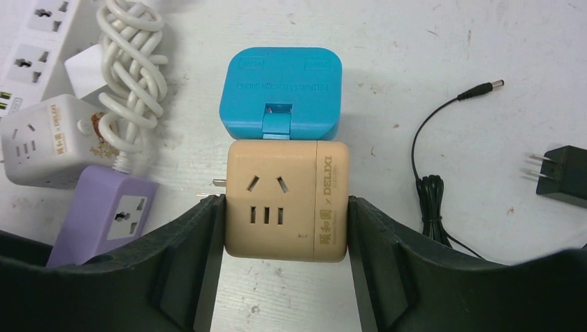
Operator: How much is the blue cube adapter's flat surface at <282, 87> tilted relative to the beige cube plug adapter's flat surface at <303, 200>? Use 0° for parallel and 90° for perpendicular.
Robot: 22°
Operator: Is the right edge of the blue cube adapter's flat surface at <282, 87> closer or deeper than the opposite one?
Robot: closer
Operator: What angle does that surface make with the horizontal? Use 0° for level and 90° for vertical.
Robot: 14°
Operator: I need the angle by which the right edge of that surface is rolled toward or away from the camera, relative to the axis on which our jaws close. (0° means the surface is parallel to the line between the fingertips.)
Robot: toward by 6°
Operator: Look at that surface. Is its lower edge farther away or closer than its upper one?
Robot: closer
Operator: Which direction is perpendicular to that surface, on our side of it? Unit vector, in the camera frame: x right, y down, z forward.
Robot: x=-0.09, y=-0.40, z=-0.91
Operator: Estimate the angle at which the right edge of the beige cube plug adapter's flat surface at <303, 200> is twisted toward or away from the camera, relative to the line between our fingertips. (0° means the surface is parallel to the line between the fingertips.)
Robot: toward by 7°
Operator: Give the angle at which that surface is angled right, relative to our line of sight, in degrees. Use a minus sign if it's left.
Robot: -4
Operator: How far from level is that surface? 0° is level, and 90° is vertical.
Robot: 8°
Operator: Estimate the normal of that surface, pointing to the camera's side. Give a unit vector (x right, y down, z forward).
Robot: x=-0.11, y=-0.04, z=-0.99
